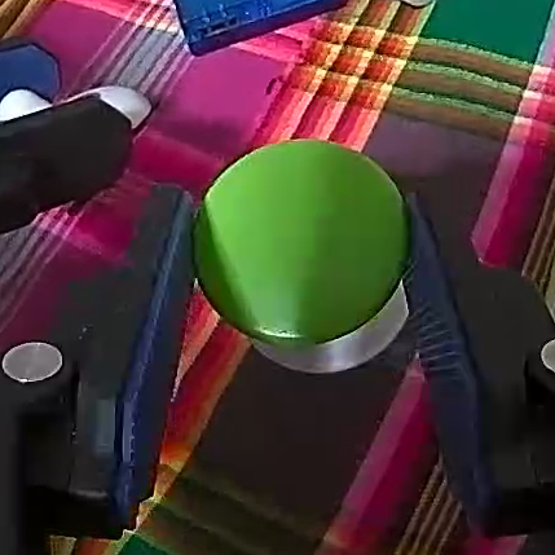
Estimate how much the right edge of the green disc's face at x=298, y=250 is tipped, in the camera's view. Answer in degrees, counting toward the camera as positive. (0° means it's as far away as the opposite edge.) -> 4
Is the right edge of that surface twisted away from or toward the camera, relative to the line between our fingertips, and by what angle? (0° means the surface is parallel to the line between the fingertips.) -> 5 degrees toward
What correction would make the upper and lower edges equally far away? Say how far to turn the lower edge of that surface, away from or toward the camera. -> Turn it 18 degrees away from the camera
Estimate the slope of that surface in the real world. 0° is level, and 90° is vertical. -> 12 degrees
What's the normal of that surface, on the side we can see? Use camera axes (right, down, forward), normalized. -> (-0.10, -0.27, -0.96)
